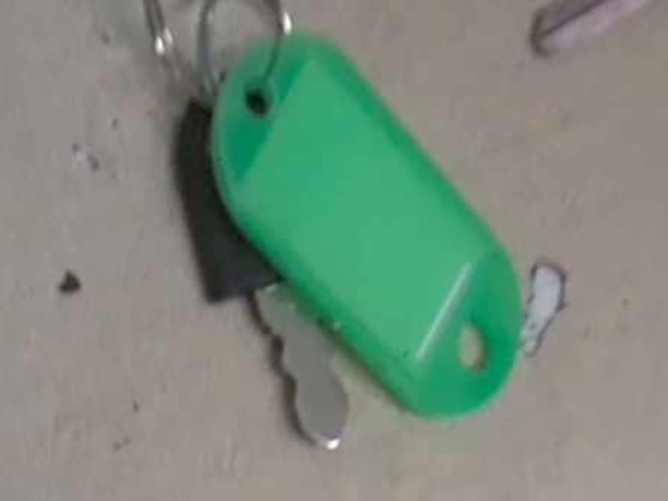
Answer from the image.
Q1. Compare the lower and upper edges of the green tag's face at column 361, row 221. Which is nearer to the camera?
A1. The lower edge

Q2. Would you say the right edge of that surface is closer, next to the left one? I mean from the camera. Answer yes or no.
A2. No

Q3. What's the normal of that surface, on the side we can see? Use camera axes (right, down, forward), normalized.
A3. (0.43, -0.36, -0.83)

